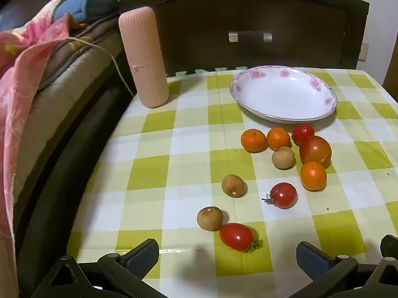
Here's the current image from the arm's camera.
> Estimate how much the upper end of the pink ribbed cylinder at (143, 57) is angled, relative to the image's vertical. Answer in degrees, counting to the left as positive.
14
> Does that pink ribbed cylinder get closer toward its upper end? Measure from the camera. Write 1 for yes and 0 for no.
1
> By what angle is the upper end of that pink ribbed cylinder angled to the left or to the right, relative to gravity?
1 degree right
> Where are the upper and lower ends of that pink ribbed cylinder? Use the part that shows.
(133, 9) and (156, 106)
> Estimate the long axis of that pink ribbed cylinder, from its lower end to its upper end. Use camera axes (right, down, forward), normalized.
(-0.13, -0.70, -0.70)
